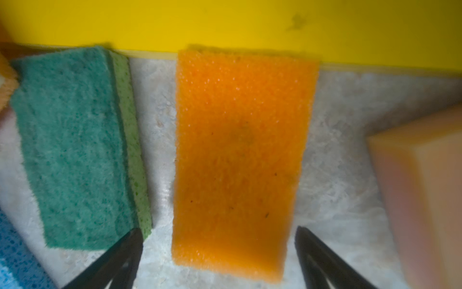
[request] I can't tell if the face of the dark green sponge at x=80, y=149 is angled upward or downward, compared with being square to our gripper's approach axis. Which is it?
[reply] Up
